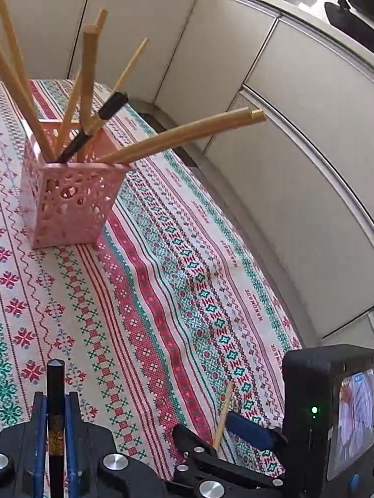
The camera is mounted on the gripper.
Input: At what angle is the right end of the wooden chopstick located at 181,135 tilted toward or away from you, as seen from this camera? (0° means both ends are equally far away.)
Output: Toward me by 26°.
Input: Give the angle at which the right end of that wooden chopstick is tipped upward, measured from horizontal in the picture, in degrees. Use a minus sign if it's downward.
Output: 18
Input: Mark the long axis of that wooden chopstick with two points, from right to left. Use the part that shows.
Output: 263,112 and 99,166
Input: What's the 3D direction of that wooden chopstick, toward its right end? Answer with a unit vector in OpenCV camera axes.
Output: x=0.86, y=-0.11, z=-0.49
